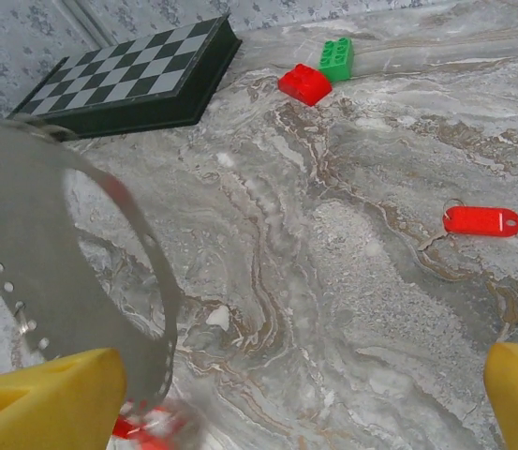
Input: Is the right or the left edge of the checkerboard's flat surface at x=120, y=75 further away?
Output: the left edge
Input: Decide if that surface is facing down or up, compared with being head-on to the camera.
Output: up
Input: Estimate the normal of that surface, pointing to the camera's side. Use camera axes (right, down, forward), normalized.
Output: (-0.41, -0.56, -0.72)
